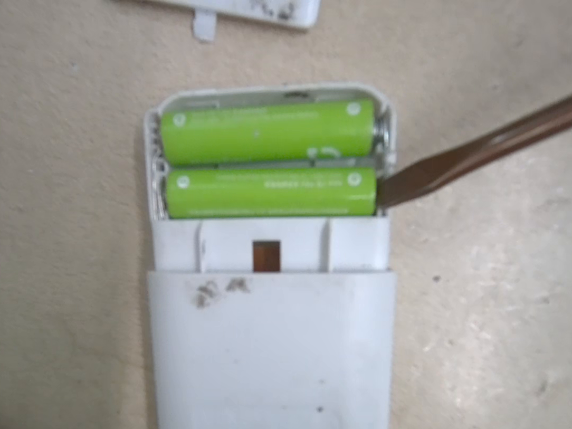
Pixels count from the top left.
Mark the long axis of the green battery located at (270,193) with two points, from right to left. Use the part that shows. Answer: (376,193) and (165,194)
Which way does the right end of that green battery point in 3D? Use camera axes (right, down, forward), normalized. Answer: x=1.00, y=0.00, z=-0.03
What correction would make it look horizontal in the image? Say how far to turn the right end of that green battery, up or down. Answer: 0°
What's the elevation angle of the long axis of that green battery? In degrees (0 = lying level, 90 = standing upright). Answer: 1°
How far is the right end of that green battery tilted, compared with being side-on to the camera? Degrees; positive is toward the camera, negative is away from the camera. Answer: 4
